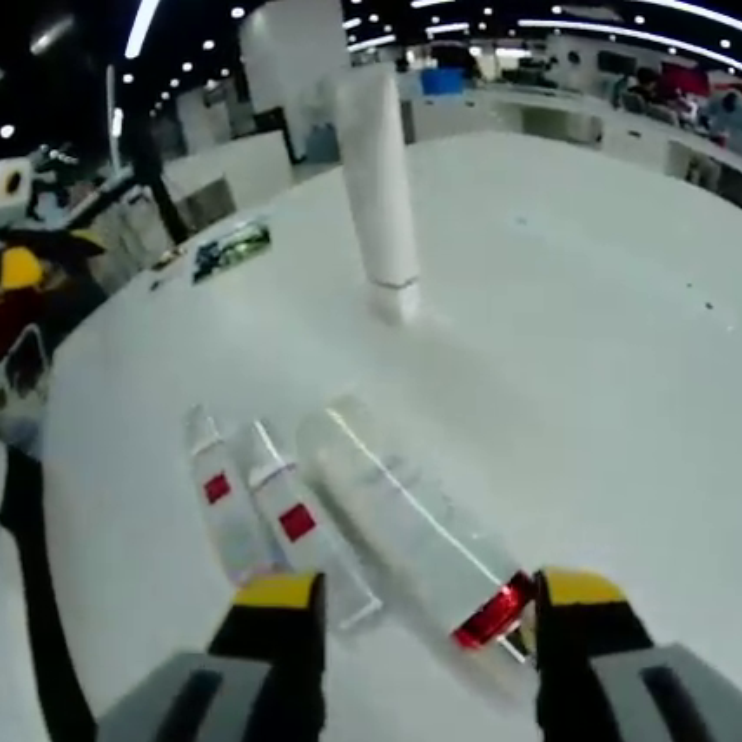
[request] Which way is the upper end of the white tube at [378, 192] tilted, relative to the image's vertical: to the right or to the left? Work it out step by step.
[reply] Ends: upper [359, 66]; lower [399, 322]
Result: to the left
